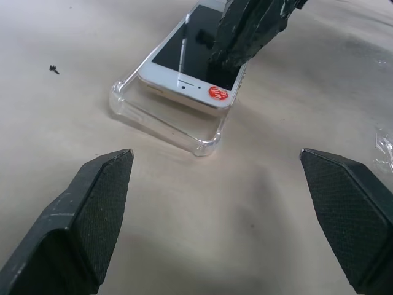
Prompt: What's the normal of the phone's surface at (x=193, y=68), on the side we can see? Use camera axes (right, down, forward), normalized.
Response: x=0.14, y=-0.57, z=-0.81

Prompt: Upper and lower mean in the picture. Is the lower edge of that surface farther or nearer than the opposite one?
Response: nearer

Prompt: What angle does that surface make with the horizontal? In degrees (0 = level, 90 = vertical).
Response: 3 degrees

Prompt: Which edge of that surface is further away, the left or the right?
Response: right

